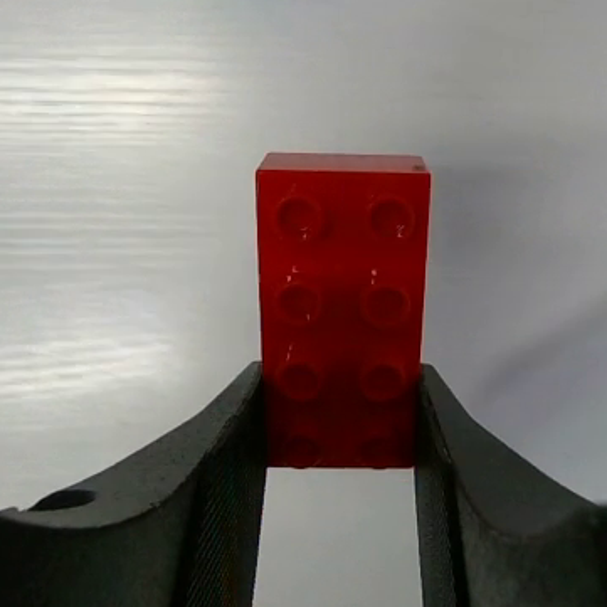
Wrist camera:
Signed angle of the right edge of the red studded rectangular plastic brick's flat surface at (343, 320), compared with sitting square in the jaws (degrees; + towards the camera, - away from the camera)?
-5

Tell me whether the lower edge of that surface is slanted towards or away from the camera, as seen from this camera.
Away from the camera.

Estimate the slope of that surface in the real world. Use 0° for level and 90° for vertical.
9°.

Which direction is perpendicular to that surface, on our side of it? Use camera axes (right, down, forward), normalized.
(-0.02, 0.34, -0.94)

